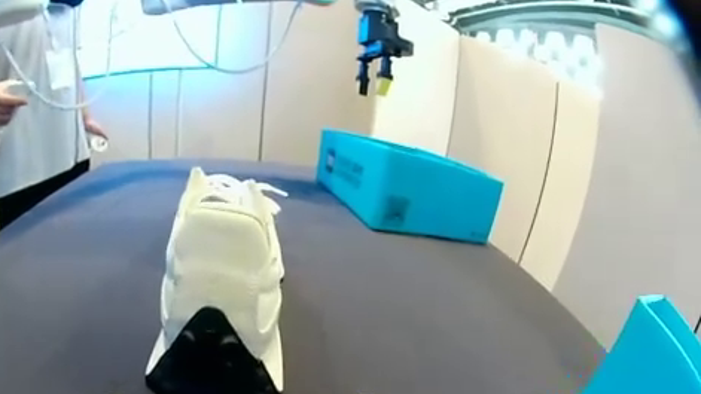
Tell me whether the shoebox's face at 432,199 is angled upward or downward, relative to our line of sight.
Downward.
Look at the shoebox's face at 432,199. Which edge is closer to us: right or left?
The left edge.
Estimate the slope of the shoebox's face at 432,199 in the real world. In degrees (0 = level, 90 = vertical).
90 deg.
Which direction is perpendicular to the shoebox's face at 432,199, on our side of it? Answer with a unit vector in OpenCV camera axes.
[0.37, 0.29, -0.88]
